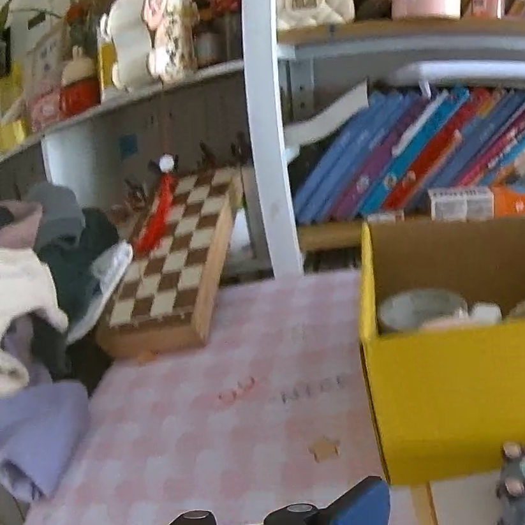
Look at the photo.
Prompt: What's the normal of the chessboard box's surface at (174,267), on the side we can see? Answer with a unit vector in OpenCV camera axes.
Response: (-0.29, -0.67, -0.68)

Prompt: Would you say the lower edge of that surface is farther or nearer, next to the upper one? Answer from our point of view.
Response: Nearer.

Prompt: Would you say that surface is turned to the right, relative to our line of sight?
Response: No.

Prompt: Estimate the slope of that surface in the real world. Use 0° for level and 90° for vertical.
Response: 25°.

